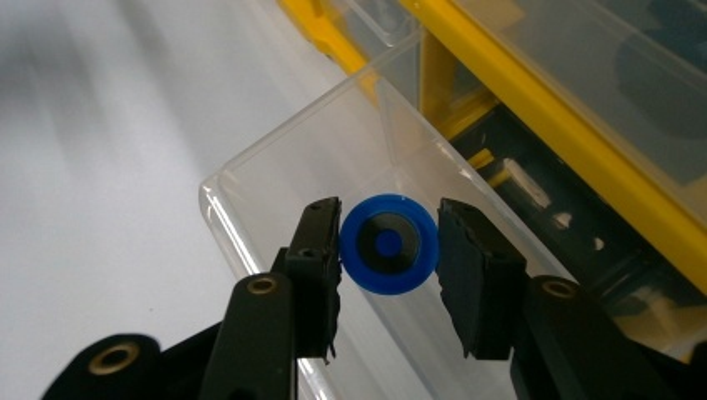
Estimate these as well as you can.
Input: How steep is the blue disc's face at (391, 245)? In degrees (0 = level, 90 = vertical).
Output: 11 degrees.
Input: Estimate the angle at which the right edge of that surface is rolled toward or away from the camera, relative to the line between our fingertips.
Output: 2 degrees toward.
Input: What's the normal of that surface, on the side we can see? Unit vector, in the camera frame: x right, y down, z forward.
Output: (-0.03, -0.25, -0.97)
